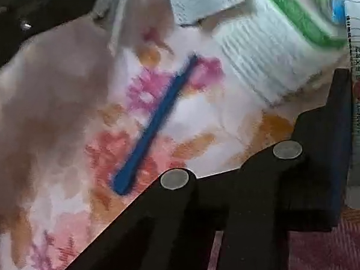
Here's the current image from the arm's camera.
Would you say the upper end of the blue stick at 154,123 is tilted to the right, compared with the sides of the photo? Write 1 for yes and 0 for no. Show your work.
Ends: upper 196,54; lower 117,193
Result: 1

